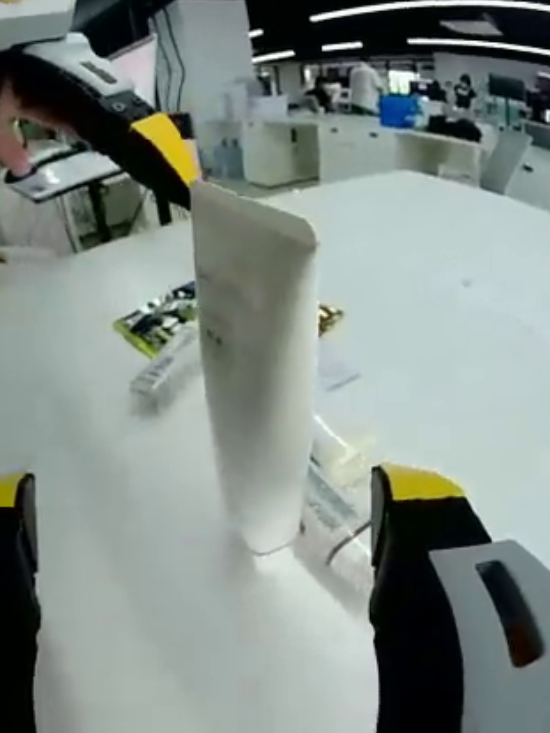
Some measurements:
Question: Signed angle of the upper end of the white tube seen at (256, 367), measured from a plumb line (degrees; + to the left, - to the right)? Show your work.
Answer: Ends: upper (236, 180); lower (266, 553)
Axis, lower to upper (right, down, forward): (-0.04, -0.82, -0.56)
Up: (-0.02, -0.76, -0.65)
Result: 1

